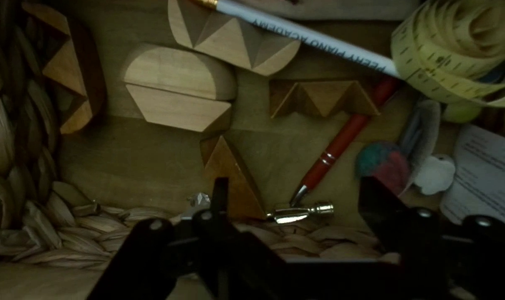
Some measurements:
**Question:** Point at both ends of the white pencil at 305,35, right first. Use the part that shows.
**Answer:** 404,71 and 209,1

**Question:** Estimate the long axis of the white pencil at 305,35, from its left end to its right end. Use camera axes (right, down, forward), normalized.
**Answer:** (0.93, 0.37, -0.05)

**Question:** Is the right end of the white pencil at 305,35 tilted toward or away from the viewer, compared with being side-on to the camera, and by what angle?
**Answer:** 2 degrees toward

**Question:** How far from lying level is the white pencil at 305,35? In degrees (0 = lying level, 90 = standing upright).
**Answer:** 8 degrees

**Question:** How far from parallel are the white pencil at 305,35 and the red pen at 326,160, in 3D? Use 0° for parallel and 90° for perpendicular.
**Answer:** 78 degrees

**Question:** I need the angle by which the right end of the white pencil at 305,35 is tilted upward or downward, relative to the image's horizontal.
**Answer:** 20 degrees down

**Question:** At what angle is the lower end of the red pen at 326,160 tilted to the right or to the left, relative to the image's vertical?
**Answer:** 38 degrees left

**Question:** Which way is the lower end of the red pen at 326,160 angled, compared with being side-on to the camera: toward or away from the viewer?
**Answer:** away

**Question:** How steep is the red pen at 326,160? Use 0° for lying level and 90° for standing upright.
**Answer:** 2 degrees

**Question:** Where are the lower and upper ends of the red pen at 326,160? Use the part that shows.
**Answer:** 290,206 and 364,112

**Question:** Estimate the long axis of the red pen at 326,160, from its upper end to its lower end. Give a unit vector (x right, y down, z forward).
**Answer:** (-0.52, 0.78, 0.34)

